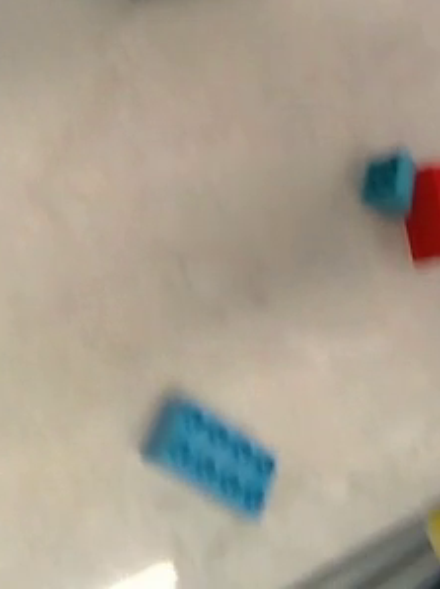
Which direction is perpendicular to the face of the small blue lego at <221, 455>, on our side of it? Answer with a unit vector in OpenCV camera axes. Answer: [0.57, -0.18, -0.80]
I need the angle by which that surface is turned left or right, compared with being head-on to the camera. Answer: right by 35°
